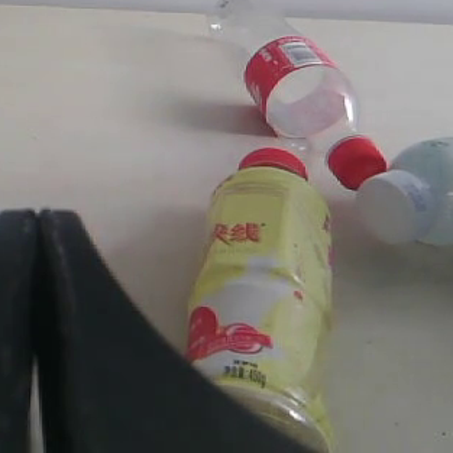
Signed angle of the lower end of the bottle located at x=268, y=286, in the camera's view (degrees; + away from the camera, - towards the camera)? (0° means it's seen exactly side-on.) -49
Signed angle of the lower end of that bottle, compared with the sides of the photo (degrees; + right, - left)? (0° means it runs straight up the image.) -5
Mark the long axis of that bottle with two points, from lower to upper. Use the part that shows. x=256, y=438 and x=279, y=149
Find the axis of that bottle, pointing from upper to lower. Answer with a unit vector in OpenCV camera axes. x=-0.12, y=0.62, z=-0.78
